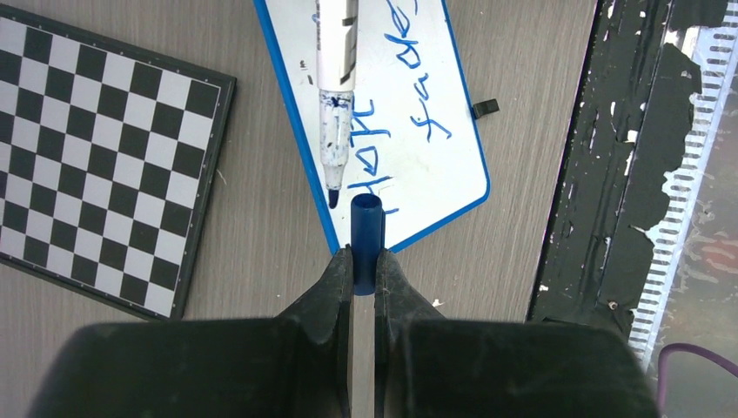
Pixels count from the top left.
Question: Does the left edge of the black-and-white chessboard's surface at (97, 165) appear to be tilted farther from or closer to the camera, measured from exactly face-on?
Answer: farther

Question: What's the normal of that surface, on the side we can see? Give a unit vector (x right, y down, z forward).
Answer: x=-0.15, y=0.15, z=-0.98

